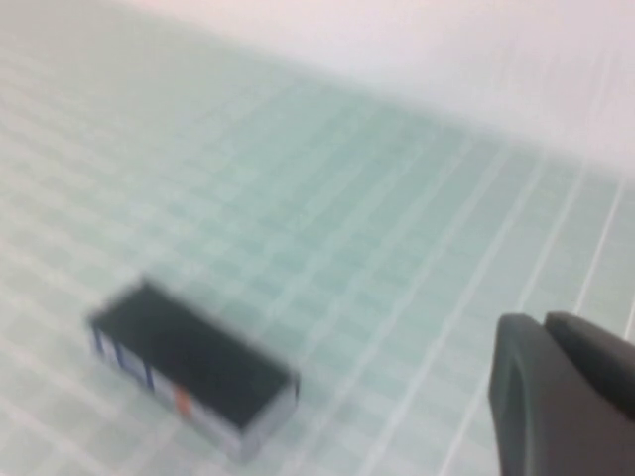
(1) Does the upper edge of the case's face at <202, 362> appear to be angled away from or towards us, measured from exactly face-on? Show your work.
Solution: Normal (right, down, forward): (0.07, -0.76, -0.64)
Result: Away from us.
